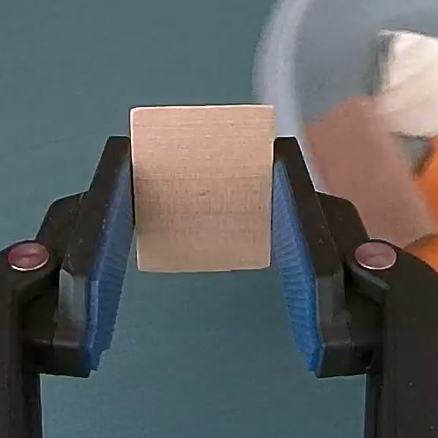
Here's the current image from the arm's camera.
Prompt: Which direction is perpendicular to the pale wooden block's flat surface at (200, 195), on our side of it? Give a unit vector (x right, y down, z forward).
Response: [-0.01, 0.44, -0.90]

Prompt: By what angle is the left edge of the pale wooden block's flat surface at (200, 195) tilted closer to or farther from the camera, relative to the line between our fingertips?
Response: Farther from the camera by 2 deg.

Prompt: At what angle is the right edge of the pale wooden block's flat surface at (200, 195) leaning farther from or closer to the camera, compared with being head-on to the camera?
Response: Closer to the camera by 2 deg.

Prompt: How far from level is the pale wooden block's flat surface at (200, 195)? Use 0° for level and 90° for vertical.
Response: 49 deg.

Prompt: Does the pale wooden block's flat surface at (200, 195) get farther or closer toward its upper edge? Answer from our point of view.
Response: Closer.

